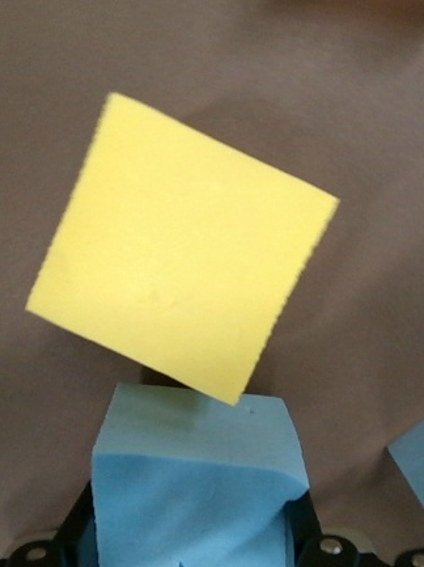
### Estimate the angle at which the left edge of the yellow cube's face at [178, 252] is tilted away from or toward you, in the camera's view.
away by 8°

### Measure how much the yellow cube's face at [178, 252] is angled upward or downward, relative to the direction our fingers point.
down by 5°

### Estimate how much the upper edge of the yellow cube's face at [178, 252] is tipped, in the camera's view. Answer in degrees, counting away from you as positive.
-5

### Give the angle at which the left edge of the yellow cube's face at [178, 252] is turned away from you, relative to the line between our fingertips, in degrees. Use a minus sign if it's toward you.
2

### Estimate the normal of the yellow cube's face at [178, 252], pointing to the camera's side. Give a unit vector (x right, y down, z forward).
[-0.07, 0.14, -0.99]

